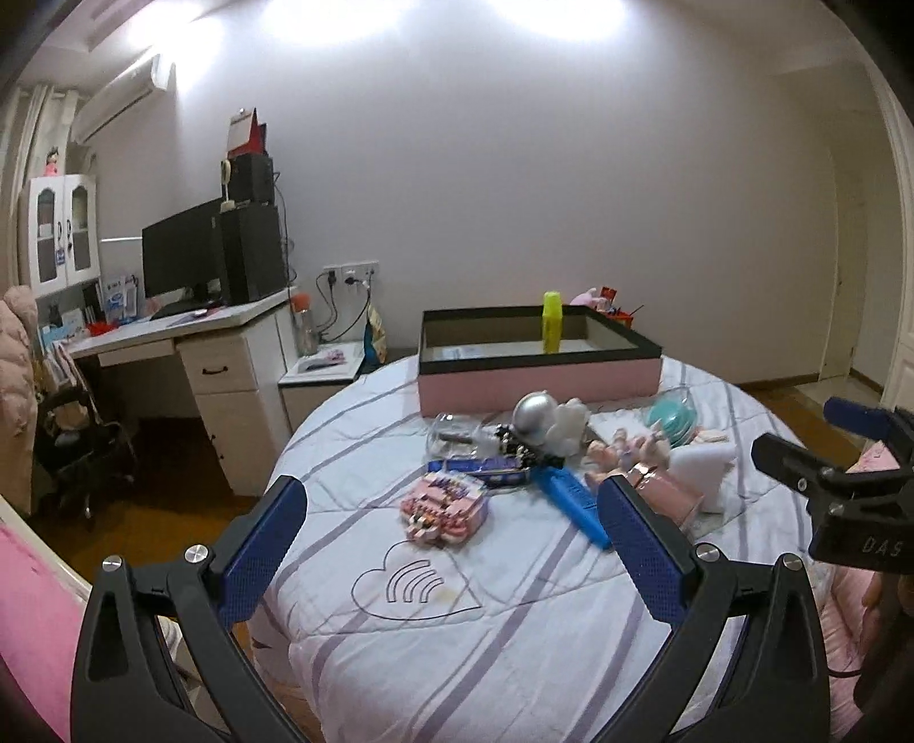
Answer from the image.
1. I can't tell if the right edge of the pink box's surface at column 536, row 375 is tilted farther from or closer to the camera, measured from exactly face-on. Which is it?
Farther
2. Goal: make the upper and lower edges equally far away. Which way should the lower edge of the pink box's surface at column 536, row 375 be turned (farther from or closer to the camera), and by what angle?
Turn it closer to the camera by 21 deg
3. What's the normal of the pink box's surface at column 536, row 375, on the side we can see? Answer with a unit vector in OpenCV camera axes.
(0.07, 0.33, -0.94)
